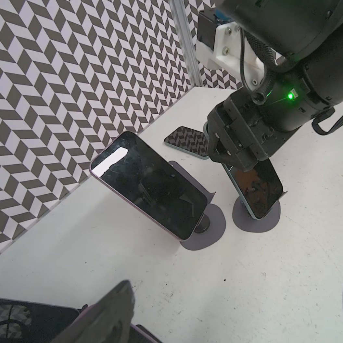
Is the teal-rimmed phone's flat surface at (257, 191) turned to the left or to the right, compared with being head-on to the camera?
To the right.
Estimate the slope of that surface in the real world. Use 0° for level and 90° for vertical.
61 degrees.
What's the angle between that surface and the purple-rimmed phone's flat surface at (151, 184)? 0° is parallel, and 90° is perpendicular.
18 degrees.
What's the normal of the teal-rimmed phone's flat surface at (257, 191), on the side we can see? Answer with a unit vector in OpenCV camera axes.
(0.29, 0.04, -0.96)
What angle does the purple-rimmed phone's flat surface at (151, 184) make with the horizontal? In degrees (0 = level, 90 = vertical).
51 degrees.
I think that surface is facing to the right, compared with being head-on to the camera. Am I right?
Yes.
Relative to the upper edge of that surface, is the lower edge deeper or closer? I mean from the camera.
Closer.
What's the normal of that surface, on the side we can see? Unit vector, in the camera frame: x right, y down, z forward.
(0.37, -0.27, -0.89)
